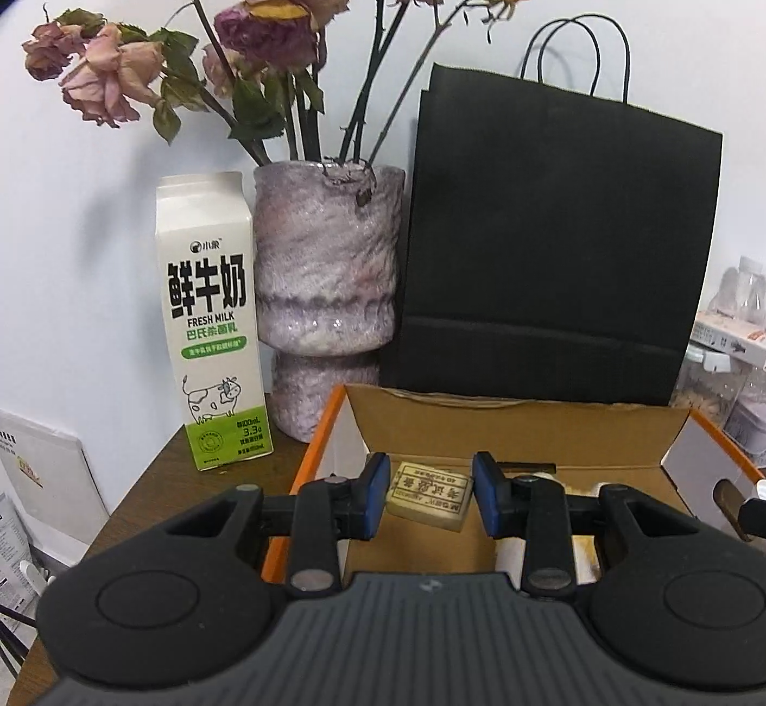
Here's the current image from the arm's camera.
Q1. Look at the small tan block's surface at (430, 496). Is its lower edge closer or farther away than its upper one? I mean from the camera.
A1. Closer.

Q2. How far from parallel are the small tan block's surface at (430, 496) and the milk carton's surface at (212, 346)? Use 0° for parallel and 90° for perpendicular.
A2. 87 deg.

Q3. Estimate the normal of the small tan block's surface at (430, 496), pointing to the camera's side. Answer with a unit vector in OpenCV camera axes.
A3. x=-0.13, y=-0.85, z=-0.51

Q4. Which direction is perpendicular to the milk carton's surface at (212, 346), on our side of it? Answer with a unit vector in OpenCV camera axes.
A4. x=0.50, y=0.34, z=-0.80

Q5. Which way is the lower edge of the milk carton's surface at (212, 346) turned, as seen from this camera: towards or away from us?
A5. Away from us.

